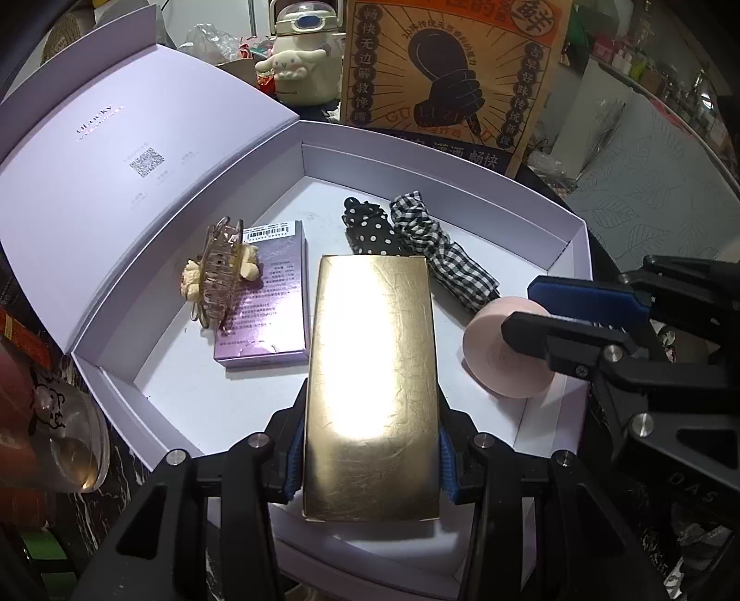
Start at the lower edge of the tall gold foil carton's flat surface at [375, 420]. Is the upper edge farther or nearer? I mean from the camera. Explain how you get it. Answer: Normal (right, down, forward): x=0.04, y=-0.55, z=-0.83
Result: farther
